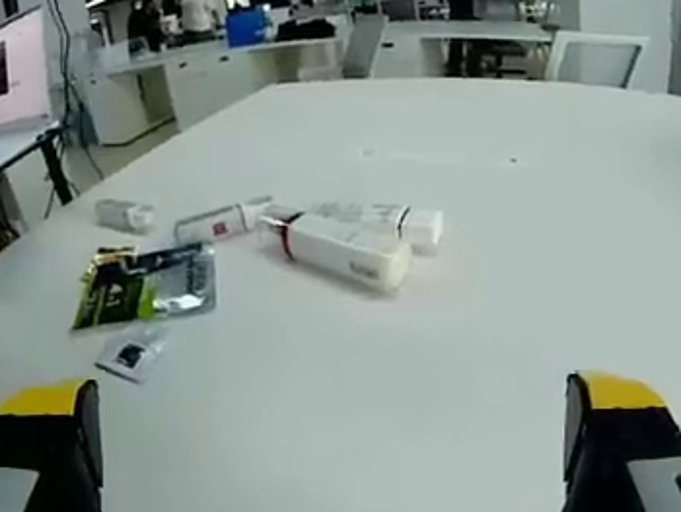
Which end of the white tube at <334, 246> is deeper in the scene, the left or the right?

The left end.

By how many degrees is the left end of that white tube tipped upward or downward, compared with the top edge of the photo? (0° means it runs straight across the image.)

Upward by 22°.

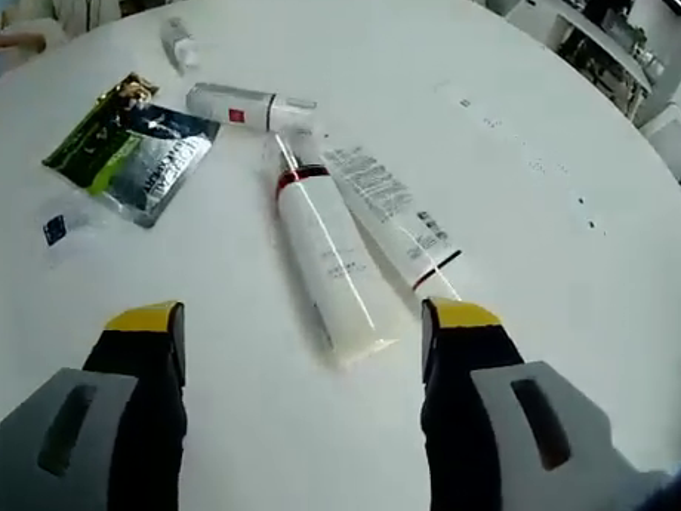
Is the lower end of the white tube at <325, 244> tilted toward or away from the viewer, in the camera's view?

Toward the viewer.

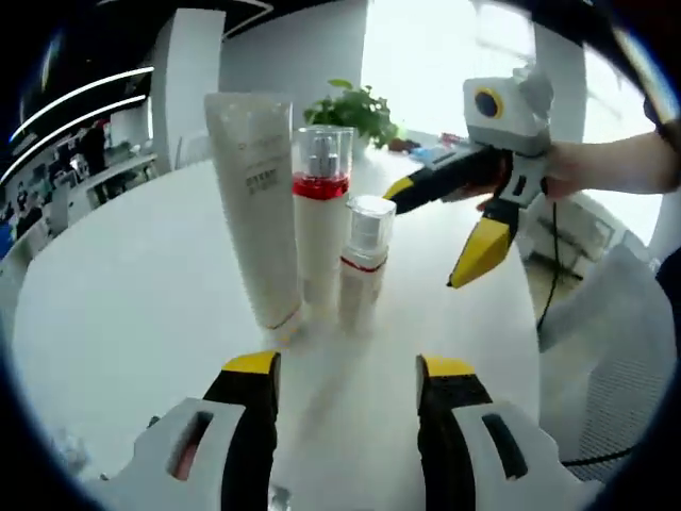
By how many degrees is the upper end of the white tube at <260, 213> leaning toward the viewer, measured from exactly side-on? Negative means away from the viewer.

30

